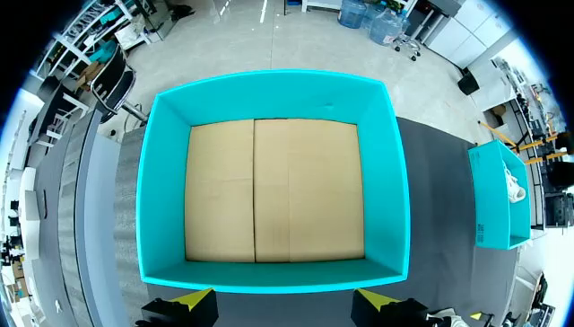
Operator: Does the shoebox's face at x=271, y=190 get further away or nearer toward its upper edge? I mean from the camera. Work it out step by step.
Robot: Normal (right, down, forward): (0.03, -0.30, -0.95)
Result: further away
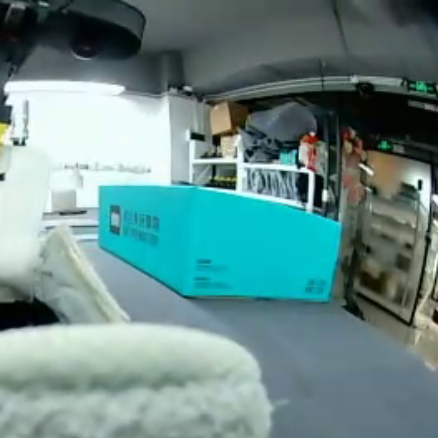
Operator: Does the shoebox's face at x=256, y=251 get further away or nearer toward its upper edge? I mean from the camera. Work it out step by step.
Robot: Normal (right, down, forward): (0.57, 0.12, -0.81)
Result: nearer
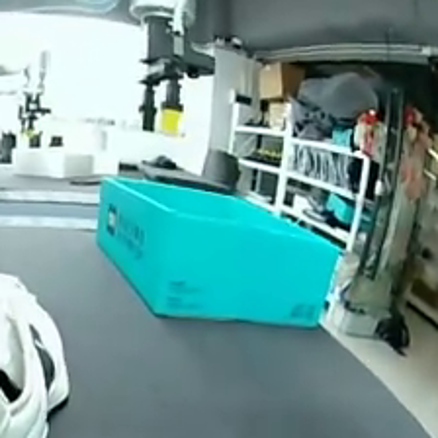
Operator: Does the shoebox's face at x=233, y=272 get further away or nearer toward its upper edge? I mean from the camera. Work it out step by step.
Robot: Normal (right, down, forward): (0.46, 0.23, -0.86)
Result: nearer
